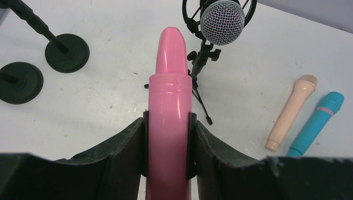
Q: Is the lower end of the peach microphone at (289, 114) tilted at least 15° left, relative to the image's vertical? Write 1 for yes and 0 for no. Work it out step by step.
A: Ends: lower (269, 150); upper (310, 75)
Result: 1
